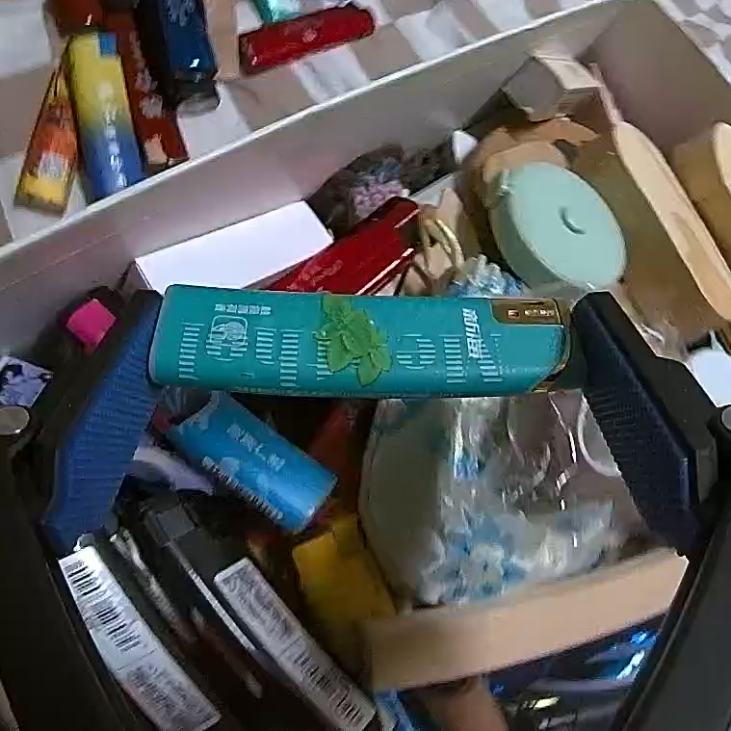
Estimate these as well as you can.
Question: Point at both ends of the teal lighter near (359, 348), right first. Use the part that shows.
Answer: (568, 343) and (151, 335)

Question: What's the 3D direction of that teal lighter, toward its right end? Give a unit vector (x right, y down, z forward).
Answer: x=1.00, y=0.01, z=0.07

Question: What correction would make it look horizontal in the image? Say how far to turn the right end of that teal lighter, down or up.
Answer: turn it 1 deg up

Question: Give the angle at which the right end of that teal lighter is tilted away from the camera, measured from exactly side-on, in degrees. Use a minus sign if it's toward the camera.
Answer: 4

